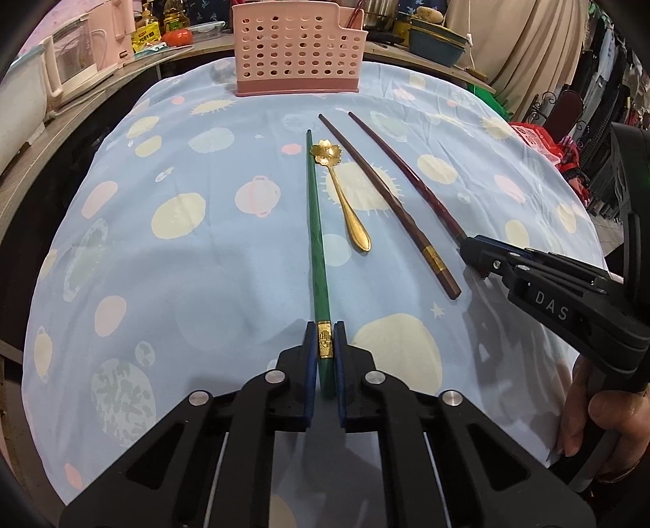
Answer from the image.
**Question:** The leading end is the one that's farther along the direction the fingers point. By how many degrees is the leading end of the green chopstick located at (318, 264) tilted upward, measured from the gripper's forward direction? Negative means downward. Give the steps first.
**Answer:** Ends: upper (308, 130); lower (329, 399)
Axis, lower to upper (right, down, forward): x=-0.08, y=-0.84, z=0.54
Fingers: x=-0.01, y=-0.27, z=0.96
Result: 41

